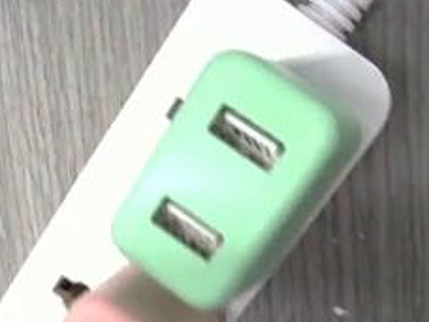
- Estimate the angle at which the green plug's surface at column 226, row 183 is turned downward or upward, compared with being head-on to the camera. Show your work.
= Normal (right, down, forward): [-0.23, 0.02, -0.97]
Result: down by 2 degrees
